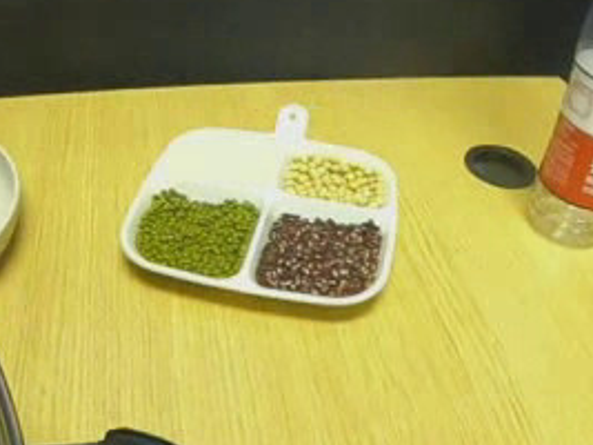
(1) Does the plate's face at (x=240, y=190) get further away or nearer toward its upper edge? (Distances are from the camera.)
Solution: Further away.
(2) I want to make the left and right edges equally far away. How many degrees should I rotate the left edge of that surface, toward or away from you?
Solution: Turn it away from me by 1°.
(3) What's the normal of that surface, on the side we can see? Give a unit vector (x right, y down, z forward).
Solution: x=0.07, y=-0.74, z=-0.67
